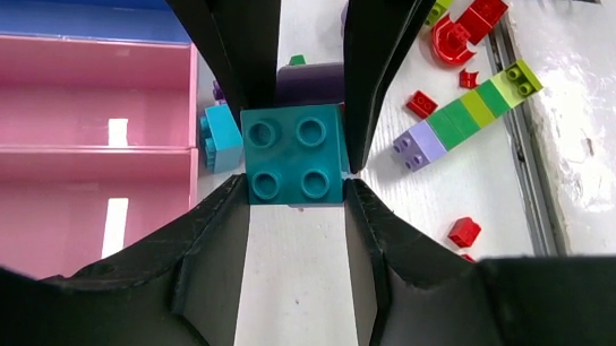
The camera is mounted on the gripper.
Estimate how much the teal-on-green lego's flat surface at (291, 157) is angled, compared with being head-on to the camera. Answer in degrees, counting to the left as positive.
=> 13
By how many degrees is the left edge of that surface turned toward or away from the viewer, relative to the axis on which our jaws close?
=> Away from the viewer by 10 degrees
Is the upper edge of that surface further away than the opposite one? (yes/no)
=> No
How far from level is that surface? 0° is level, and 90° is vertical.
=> 37 degrees
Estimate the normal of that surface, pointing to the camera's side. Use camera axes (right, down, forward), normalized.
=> [-0.18, 0.27, -0.95]
